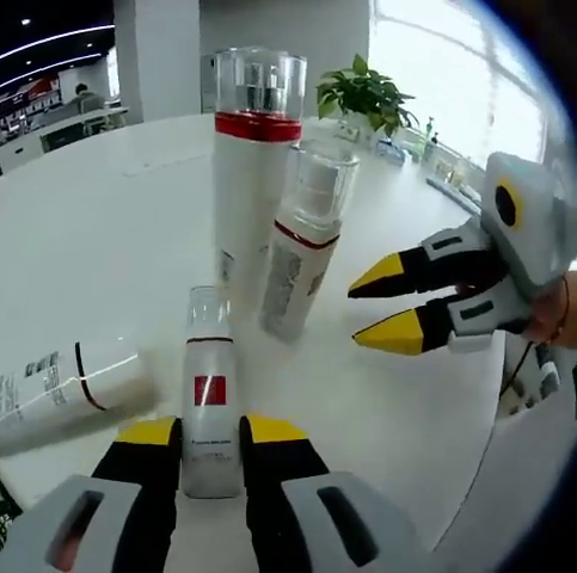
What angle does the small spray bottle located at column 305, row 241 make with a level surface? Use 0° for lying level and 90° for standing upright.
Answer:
85 degrees
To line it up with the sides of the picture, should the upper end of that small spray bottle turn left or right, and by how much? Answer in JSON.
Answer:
{"turn": "left", "degrees": 16}
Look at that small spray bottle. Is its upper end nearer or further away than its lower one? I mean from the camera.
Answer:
nearer
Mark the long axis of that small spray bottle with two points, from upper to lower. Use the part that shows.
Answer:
column 328, row 144 and column 273, row 336
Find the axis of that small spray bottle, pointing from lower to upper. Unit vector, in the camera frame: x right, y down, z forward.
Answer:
x=0.24, y=-0.74, z=-0.62
